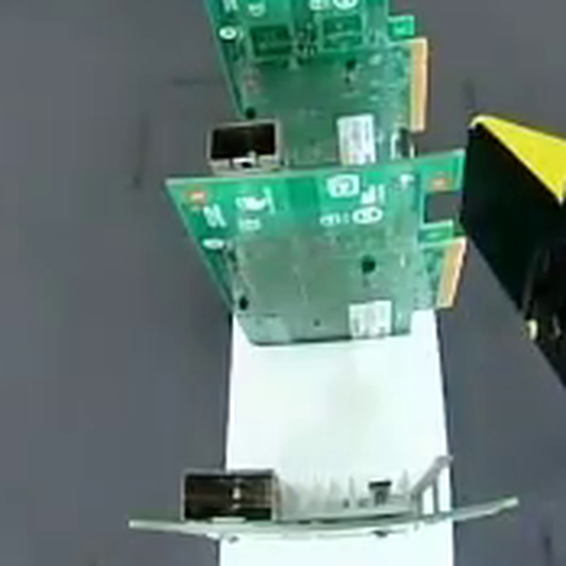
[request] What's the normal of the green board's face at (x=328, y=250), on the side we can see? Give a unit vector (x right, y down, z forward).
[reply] (0.01, 0.92, -0.40)
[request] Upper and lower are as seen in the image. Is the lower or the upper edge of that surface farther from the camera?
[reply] The lower edge.
